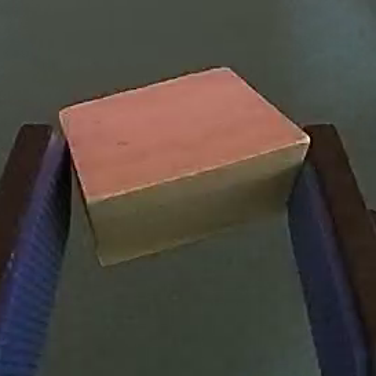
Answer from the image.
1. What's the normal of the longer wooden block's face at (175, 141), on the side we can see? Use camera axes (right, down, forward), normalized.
(-0.08, -0.77, -0.63)
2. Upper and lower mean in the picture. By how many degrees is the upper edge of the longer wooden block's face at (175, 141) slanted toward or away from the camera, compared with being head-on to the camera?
54 degrees away from the camera
